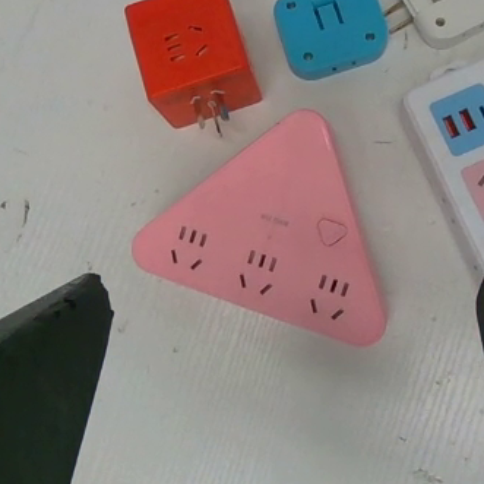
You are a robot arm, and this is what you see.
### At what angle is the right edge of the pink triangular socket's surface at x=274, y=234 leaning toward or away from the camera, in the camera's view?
10° toward.

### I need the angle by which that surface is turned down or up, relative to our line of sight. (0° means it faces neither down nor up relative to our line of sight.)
4° down.

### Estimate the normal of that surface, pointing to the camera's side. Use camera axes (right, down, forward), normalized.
[-0.23, 0.08, -0.97]

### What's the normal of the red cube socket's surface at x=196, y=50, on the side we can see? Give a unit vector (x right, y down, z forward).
[-0.14, -0.12, -0.98]

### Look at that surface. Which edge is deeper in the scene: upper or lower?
Upper.

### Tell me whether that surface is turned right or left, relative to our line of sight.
Left.

